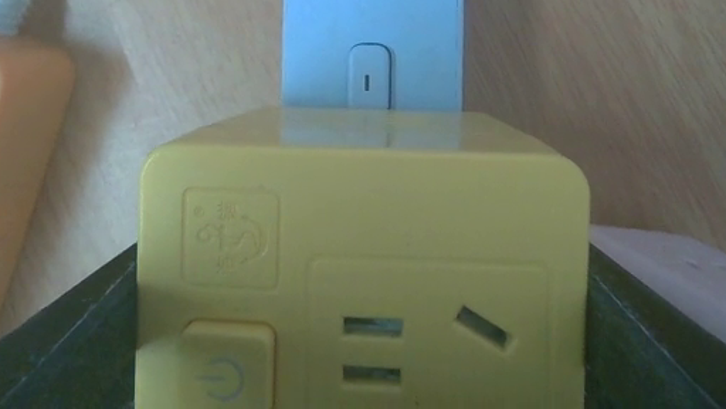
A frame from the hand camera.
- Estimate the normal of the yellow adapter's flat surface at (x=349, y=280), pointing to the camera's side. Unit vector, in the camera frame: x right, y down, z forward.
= (-0.03, 0.21, -0.98)
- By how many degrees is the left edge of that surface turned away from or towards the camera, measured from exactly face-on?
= Away from the camera by 3 degrees
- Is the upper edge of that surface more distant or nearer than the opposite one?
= Nearer
